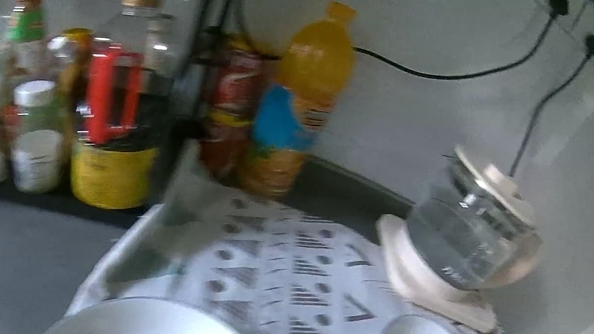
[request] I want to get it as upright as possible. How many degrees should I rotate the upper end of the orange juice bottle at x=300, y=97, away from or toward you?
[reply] turn it 7 deg toward me
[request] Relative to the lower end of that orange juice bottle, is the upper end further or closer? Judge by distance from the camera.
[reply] closer
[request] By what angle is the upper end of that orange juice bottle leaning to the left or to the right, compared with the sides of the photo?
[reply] 25 deg right
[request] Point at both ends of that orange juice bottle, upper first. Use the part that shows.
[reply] x=343, y=4 and x=256, y=194
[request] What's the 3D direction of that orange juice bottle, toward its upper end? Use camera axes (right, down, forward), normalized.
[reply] (0.41, -0.83, -0.38)
